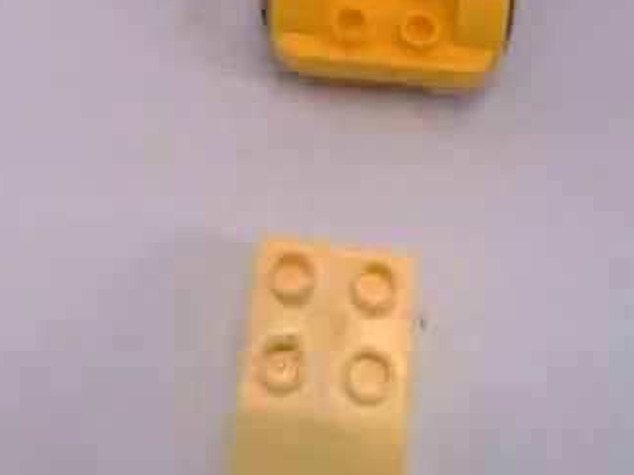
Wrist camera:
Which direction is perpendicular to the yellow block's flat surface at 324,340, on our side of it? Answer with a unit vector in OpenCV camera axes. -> [0.03, -0.27, -0.96]
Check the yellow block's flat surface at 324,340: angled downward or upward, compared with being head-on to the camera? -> up
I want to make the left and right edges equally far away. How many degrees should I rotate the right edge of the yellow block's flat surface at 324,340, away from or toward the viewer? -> turn it 2° toward the viewer
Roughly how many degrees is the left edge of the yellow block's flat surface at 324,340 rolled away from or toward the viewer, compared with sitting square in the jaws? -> 0°
